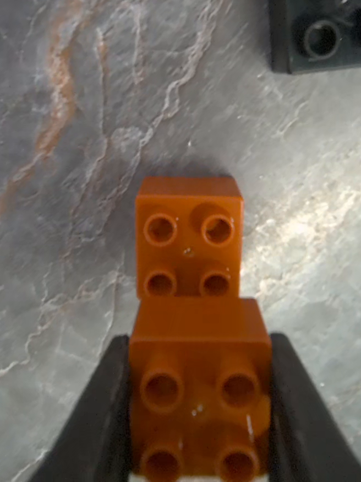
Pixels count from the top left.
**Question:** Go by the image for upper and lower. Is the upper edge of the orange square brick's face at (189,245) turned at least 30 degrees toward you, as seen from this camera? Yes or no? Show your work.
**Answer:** Normal (right, down, forward): (-0.03, 0.34, -0.94)
Result: no

